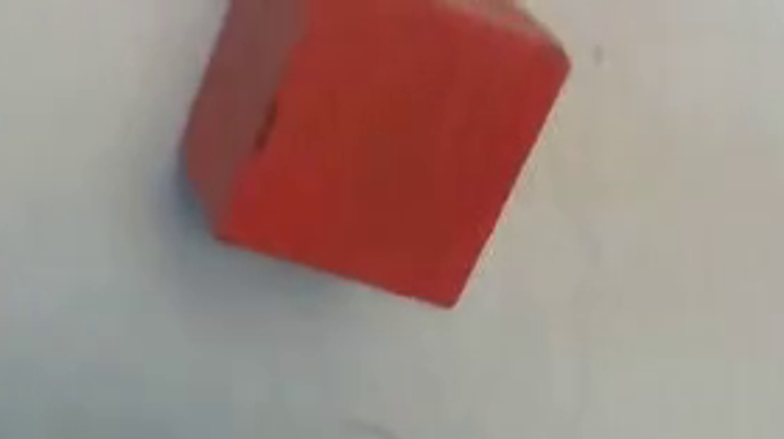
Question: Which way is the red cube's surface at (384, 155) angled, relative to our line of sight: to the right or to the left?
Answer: to the right

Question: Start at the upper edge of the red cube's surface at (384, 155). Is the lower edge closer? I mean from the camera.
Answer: no

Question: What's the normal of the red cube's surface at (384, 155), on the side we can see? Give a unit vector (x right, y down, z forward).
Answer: [0.26, 0.35, -0.90]

